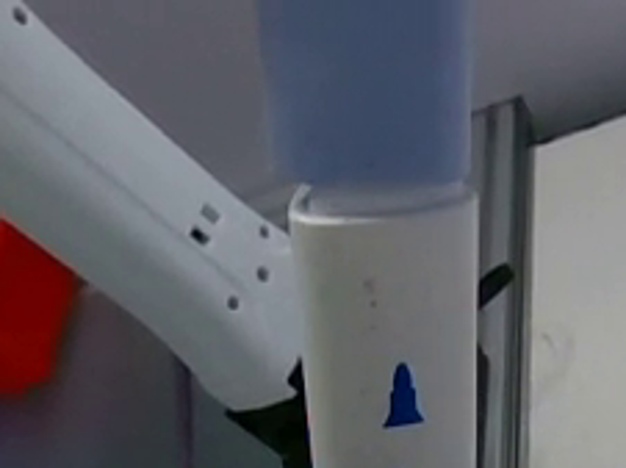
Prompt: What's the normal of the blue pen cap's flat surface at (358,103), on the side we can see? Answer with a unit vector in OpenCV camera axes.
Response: (0.01, 0.31, -0.95)

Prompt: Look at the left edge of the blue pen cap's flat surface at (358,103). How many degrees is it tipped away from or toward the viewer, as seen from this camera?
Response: 3° toward

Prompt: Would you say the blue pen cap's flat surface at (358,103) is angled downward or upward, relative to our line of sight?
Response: down

